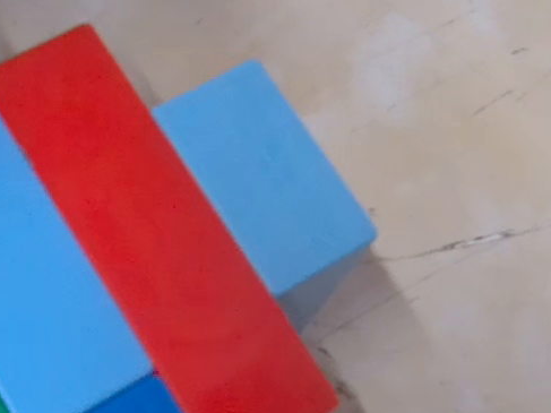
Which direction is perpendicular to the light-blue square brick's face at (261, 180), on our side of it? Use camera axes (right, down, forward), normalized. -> (0.32, -0.50, -0.80)
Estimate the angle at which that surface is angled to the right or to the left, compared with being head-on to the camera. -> right by 21°
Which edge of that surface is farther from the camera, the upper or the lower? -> upper
